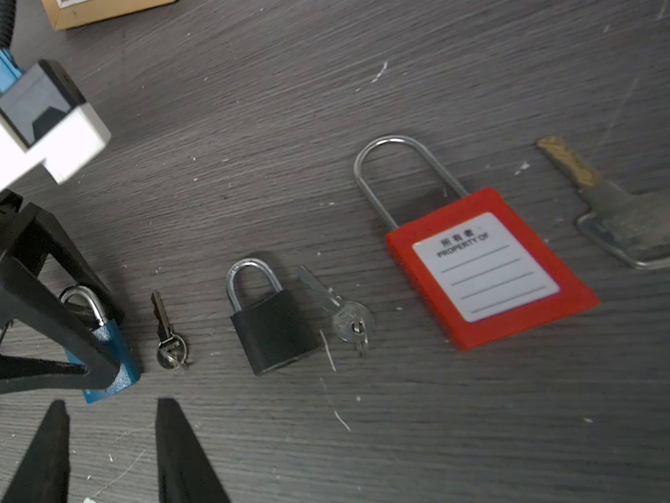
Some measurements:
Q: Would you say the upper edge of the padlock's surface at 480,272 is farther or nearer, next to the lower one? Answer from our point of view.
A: farther
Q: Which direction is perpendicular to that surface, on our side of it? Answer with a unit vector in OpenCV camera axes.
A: (-0.10, -0.26, -0.96)
